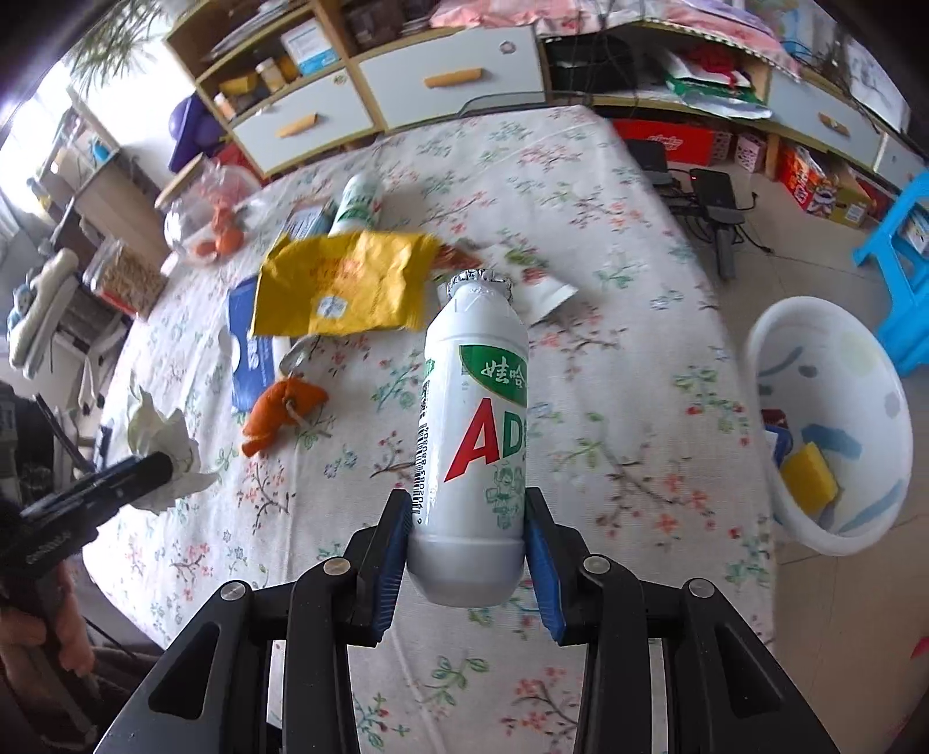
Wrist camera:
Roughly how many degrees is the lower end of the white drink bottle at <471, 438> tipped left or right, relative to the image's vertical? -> Left by 4 degrees
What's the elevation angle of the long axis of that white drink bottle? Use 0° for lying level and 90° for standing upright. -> 3 degrees
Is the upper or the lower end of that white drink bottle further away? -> Upper
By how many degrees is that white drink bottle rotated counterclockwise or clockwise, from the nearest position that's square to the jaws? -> Clockwise by 5 degrees
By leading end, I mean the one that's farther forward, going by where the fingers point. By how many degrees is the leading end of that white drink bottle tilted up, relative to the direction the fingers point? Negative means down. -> 58
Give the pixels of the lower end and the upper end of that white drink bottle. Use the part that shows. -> <458, 606> and <482, 269>
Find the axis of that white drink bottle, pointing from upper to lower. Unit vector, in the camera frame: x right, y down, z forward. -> (-0.07, 0.92, -0.38)
